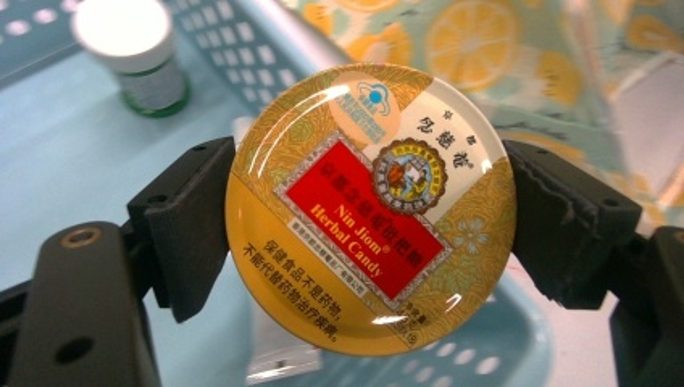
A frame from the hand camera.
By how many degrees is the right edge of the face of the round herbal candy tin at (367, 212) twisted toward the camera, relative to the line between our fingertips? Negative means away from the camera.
-2
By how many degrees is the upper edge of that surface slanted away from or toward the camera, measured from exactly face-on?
toward the camera by 5 deg
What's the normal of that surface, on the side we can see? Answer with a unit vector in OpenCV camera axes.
x=0.04, y=0.04, z=-1.00
